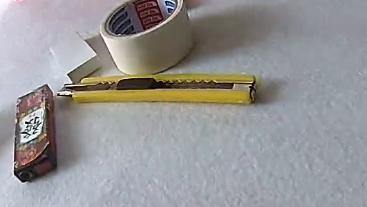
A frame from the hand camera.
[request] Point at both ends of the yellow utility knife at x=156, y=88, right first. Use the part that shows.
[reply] x=254, y=90 and x=57, y=92
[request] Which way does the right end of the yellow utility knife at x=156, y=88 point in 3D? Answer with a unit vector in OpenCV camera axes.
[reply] x=0.91, y=0.02, z=-0.42
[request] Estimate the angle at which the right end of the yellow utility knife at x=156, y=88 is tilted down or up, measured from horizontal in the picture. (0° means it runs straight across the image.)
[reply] up by 1 deg
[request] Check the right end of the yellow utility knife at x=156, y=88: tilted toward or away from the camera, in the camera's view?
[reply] toward
